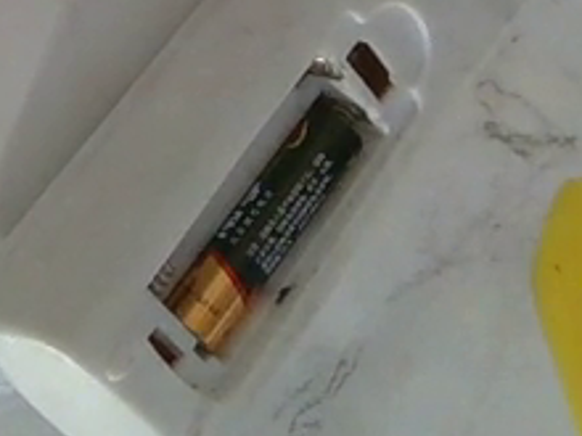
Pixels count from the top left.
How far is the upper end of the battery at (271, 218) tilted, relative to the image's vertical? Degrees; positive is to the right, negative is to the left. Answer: 36
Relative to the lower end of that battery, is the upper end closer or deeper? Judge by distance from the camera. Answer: Deeper
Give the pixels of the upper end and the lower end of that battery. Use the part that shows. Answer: (353, 104) and (186, 334)
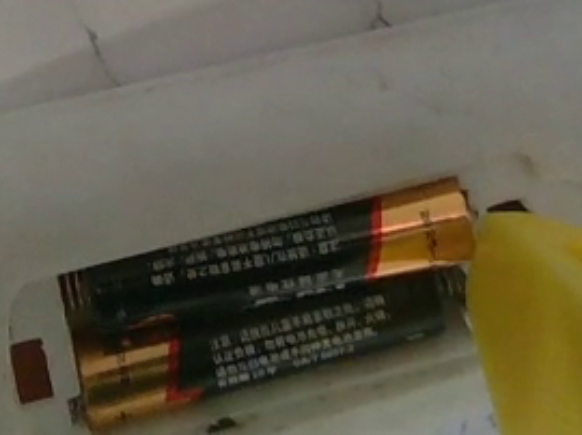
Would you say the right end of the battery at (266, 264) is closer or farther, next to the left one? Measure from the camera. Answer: Farther
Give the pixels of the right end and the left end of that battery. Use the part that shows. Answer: (471, 216) and (64, 311)
